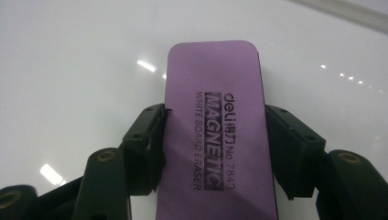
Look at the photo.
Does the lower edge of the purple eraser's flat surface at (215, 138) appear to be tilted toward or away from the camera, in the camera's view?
toward the camera
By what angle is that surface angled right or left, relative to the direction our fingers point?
7° left
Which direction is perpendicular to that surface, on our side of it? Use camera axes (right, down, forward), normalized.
[-0.08, -0.31, -0.95]
